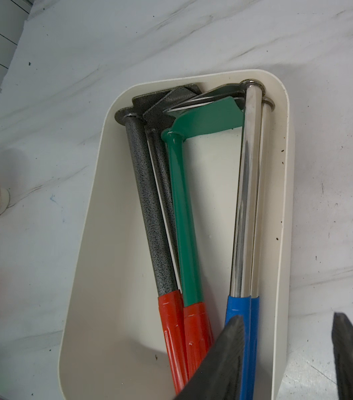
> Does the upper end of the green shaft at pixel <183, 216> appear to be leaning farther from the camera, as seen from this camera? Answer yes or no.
yes
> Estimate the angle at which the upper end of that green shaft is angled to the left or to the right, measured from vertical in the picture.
8° left
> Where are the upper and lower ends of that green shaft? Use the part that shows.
<171, 129> and <195, 303>
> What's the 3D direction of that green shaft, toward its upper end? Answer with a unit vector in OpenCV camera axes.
x=-0.11, y=-0.92, z=0.38
